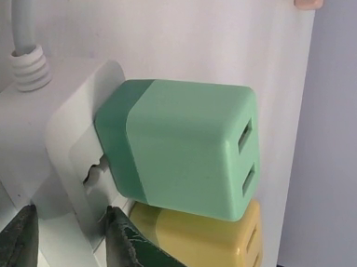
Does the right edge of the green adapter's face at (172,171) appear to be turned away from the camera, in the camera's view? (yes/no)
no

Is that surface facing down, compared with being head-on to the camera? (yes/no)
yes

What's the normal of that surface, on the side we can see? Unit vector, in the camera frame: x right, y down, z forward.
[-0.34, 0.59, -0.73]

